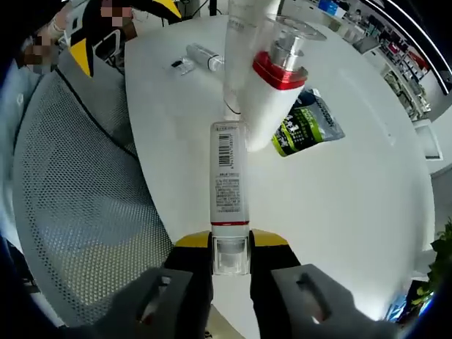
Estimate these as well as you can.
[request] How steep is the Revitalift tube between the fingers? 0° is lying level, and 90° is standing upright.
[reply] 2 deg
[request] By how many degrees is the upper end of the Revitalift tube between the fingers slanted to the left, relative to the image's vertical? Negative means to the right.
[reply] 2
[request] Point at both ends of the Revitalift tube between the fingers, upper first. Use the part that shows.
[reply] [227, 121] and [231, 275]
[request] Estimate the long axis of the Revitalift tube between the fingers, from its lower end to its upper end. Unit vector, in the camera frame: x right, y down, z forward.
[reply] [-0.02, -0.97, 0.24]
